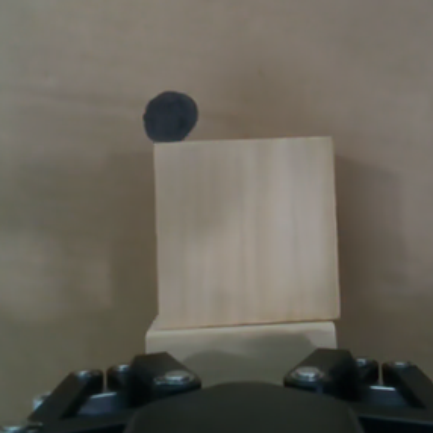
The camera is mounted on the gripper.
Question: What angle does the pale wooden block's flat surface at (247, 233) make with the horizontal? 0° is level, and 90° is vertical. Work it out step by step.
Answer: Normal (right, down, forward): (0.01, -0.12, -0.99)
Up: (0.02, 0.04, -1.00)
Result: 9 deg

